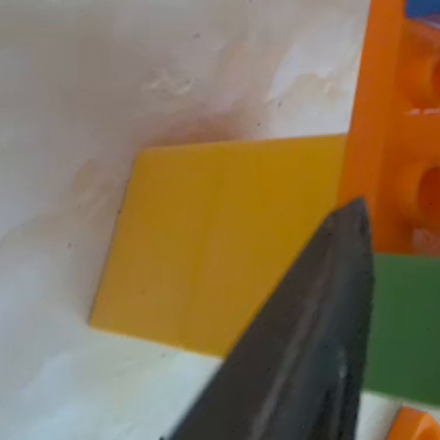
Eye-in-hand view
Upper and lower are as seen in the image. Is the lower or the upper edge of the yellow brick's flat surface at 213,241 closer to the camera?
The lower edge

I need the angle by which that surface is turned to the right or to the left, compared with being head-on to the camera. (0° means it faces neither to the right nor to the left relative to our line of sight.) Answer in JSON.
{"direction": "left", "degrees": 61}

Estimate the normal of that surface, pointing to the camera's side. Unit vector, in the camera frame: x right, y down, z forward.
(-0.87, -0.09, -0.49)

